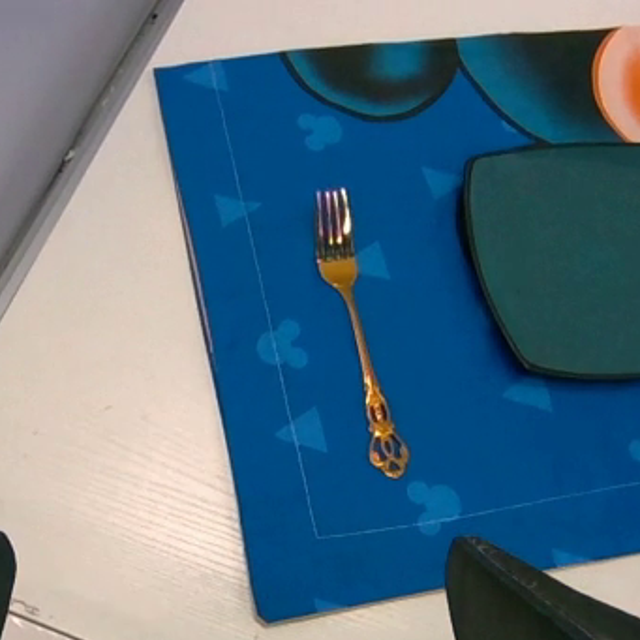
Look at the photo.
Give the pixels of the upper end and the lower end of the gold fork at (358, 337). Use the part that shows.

(321, 191) and (394, 478)

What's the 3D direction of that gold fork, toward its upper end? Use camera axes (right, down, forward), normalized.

(-0.22, -0.88, 0.42)

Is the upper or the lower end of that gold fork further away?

Upper

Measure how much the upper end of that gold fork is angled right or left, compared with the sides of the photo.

Left by 14°

